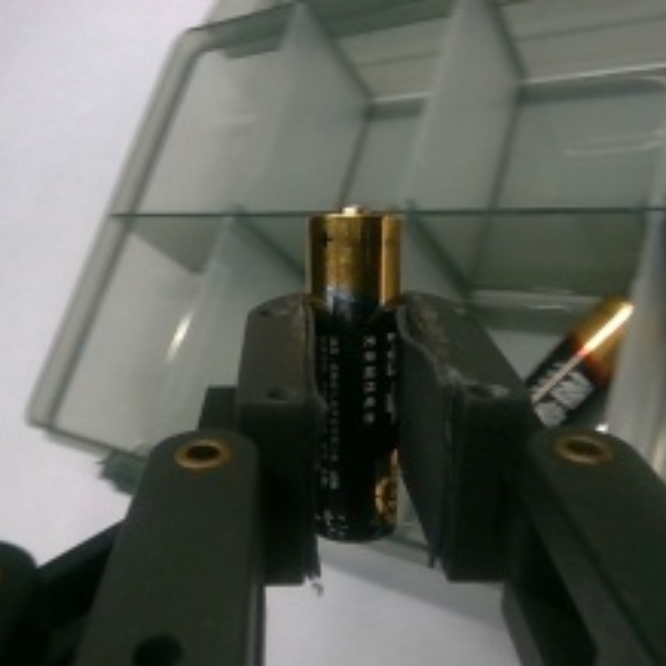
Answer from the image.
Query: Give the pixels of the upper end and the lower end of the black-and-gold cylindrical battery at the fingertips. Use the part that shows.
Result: (353,208) and (365,539)
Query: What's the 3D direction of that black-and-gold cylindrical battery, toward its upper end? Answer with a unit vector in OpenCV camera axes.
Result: x=-0.04, y=-0.98, z=-0.17
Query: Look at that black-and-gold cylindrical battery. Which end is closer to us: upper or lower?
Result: Upper
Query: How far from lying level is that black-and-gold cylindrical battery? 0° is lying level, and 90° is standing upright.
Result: 31°
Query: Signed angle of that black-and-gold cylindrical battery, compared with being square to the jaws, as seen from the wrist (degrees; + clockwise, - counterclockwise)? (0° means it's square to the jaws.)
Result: -3
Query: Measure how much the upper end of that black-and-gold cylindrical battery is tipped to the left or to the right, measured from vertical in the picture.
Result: Left by 2°
